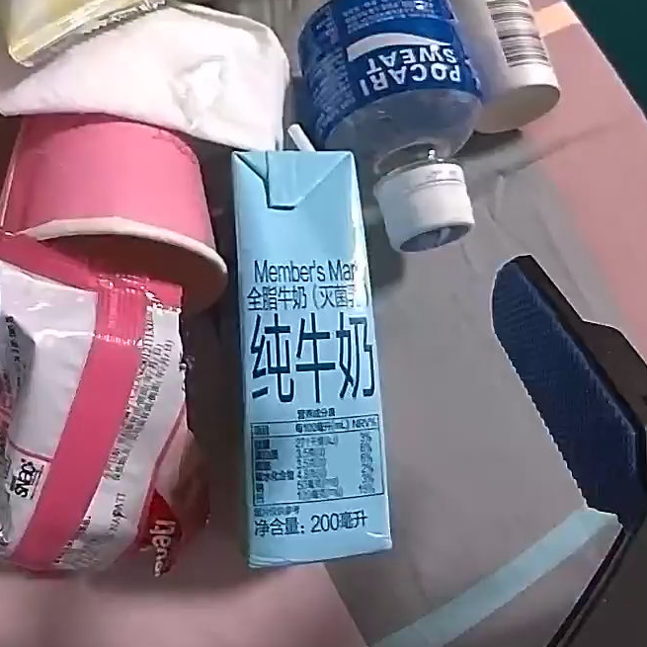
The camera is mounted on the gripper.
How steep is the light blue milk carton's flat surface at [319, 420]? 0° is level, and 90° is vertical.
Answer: 1°.
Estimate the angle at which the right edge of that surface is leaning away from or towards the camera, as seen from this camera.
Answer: Away by 13°.
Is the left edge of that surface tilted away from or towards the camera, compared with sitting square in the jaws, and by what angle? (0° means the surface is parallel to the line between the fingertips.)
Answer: Towards by 6°.
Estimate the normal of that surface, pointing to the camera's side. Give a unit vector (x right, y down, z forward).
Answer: x=0.24, y=-0.19, z=-0.95
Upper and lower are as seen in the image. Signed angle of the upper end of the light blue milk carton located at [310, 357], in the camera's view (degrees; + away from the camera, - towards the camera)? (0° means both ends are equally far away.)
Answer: 9
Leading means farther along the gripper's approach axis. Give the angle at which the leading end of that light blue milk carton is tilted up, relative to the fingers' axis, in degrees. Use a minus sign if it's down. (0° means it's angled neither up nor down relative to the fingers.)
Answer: 42
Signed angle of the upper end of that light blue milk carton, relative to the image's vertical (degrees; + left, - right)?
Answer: 4
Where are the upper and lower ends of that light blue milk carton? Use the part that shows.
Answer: [292, 147] and [324, 563]
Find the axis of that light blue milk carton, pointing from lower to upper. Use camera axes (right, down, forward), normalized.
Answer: x=-0.09, y=-0.98, z=0.19
